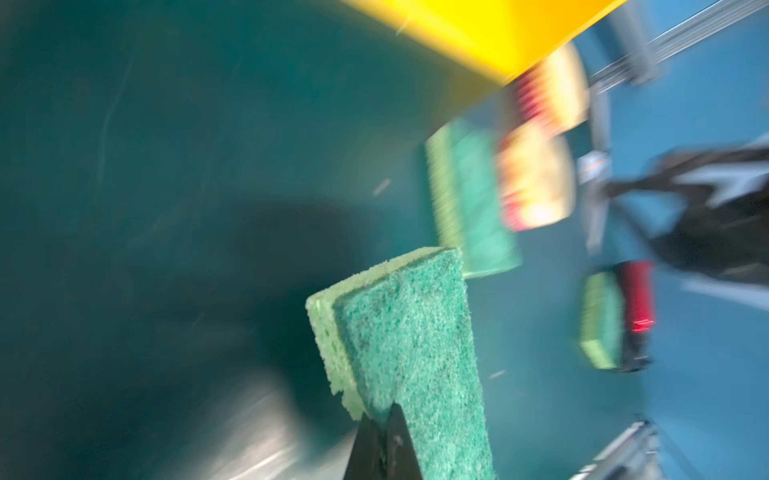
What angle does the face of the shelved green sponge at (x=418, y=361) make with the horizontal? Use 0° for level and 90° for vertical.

7 deg

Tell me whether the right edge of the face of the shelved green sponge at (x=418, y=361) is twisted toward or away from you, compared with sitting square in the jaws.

away

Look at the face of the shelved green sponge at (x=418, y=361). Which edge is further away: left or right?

right

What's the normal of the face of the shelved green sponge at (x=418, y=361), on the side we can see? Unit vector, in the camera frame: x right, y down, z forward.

x=0.69, y=-0.12, z=-0.72

